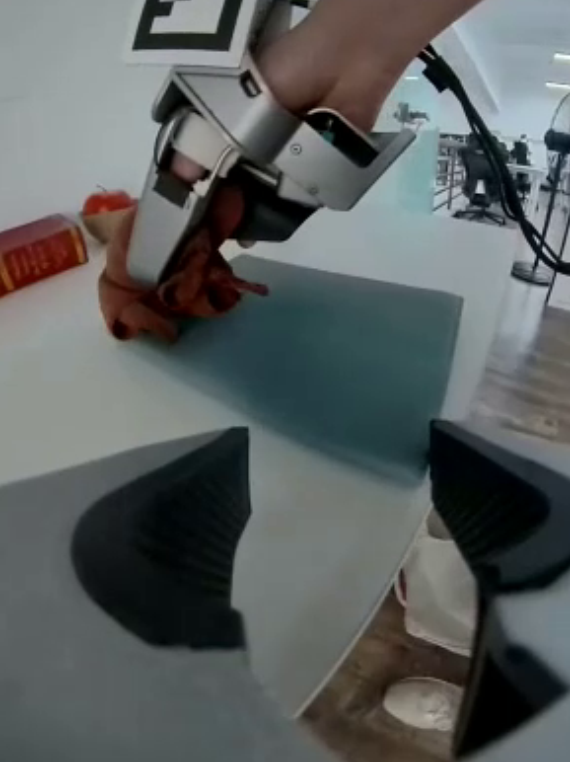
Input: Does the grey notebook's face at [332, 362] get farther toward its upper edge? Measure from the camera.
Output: yes
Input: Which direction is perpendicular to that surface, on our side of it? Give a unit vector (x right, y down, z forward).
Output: (-0.10, -0.68, -0.72)
